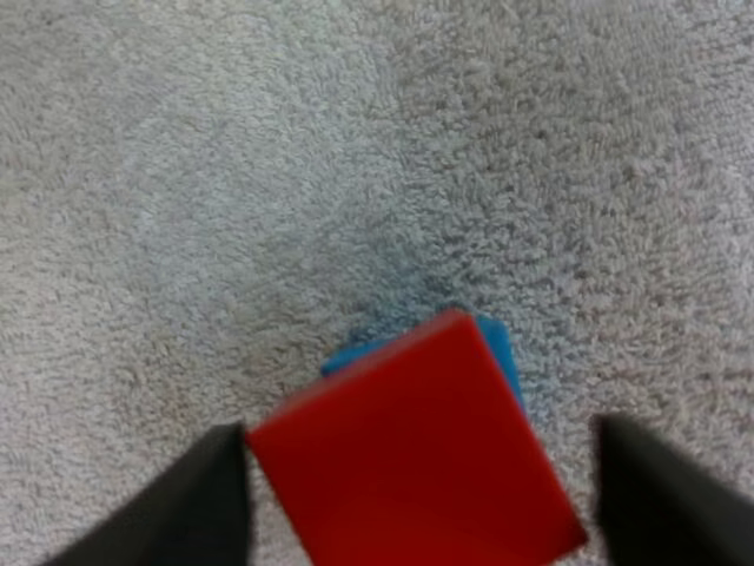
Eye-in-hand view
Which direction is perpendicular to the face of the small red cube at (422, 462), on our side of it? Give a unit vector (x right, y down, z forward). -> x=0.03, y=-0.05, z=-1.00
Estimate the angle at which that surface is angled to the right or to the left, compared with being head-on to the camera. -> right by 5 degrees
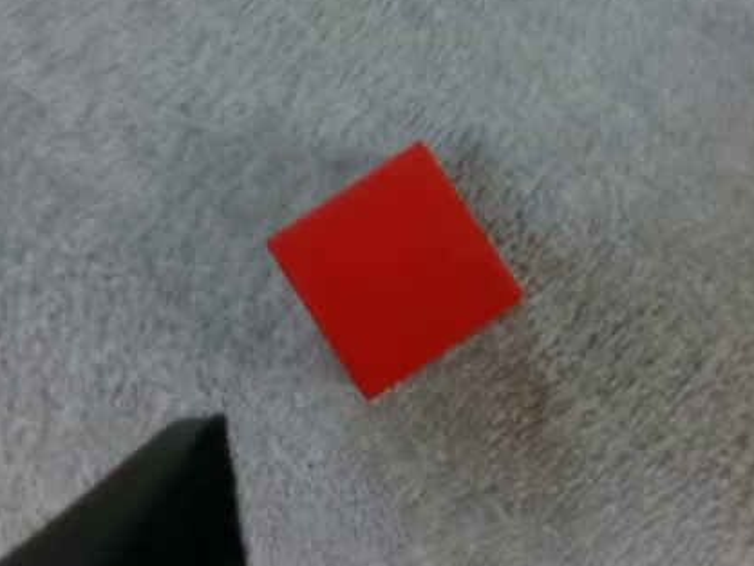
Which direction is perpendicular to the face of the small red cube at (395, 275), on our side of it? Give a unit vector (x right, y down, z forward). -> x=-0.11, y=-0.09, z=-0.99
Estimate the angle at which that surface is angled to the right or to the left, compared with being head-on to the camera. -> left by 5 degrees
